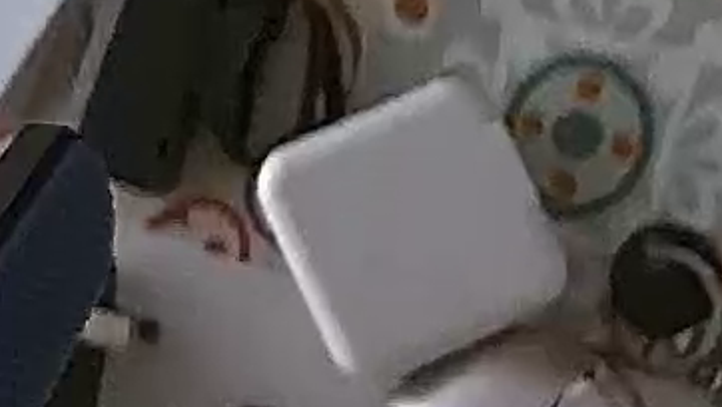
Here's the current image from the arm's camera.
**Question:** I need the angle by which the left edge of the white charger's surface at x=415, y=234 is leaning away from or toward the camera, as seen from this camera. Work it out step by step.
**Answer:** Normal (right, down, forward): [-0.01, 0.02, -1.00]
Result: Toward the camera by 2°

